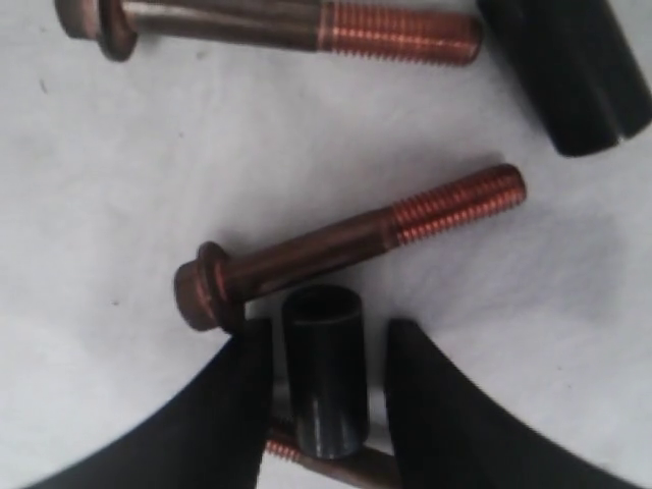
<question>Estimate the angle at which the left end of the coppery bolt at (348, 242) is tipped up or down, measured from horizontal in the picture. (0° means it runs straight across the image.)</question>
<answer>20° down</answer>
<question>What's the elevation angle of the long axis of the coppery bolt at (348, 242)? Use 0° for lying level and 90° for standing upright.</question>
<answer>7°</answer>
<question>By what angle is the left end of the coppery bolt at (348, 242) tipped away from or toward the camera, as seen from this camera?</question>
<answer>2° away</answer>
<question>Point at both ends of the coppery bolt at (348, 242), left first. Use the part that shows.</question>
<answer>(177, 304) and (523, 179)</answer>
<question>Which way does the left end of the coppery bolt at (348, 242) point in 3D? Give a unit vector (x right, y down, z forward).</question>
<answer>[-0.94, 0.34, 0.08]</answer>
